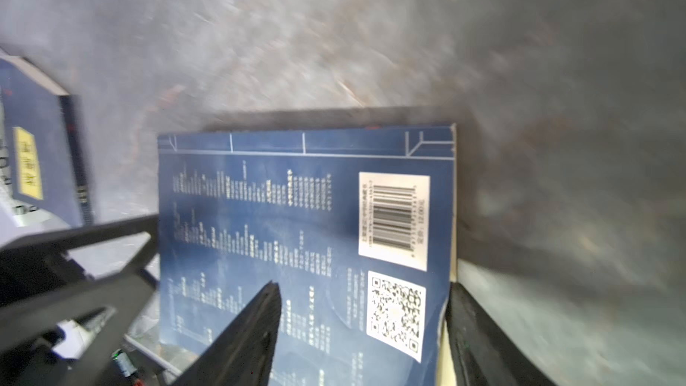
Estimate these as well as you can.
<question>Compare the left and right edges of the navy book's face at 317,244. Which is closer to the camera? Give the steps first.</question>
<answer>Normal (right, down, forward): (-0.49, 0.13, -0.86)
Result: the right edge</answer>
